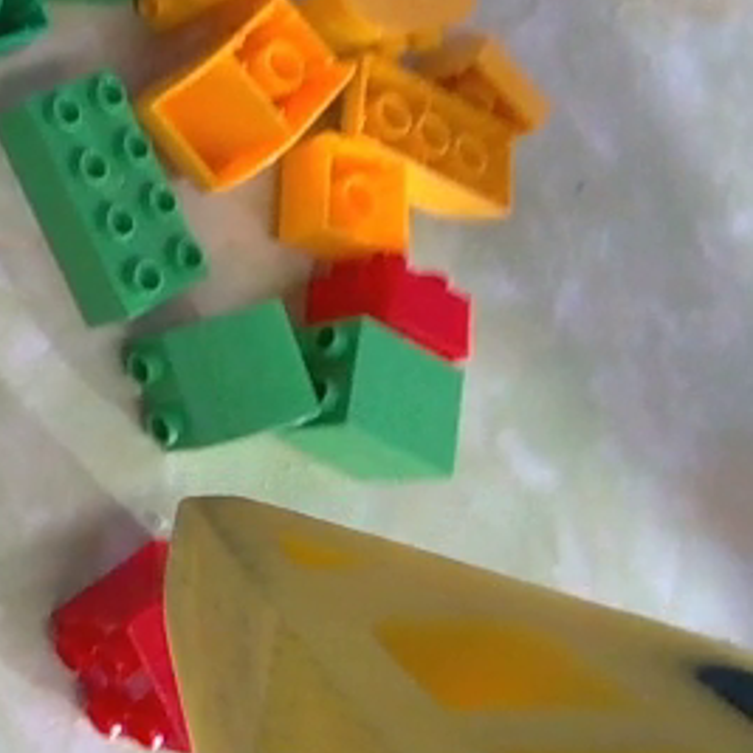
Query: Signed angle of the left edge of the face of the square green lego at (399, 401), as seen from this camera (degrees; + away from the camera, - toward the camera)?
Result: -47
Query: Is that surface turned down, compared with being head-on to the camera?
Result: No.
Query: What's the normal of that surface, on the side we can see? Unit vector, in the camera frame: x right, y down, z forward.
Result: (0.71, -0.13, -0.69)
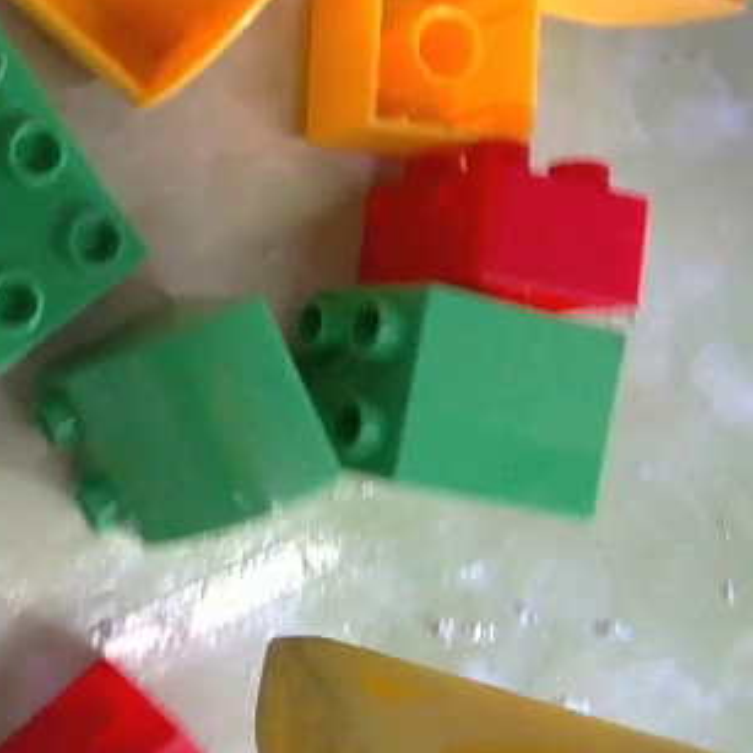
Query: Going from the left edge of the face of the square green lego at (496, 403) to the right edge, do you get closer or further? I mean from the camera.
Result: Further.
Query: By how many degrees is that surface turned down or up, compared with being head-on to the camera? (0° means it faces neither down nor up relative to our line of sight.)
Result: 6° down.
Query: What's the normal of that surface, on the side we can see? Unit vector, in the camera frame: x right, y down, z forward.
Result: (0.57, 0.06, -0.82)
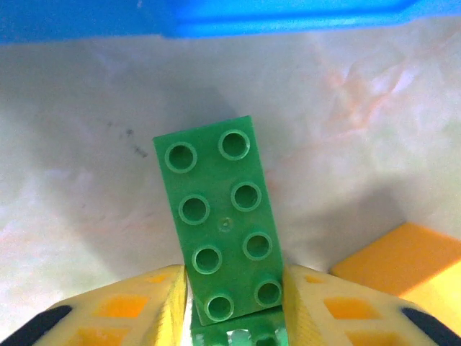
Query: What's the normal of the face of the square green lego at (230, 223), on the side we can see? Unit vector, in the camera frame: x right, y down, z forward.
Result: (0.06, 0.08, -0.99)
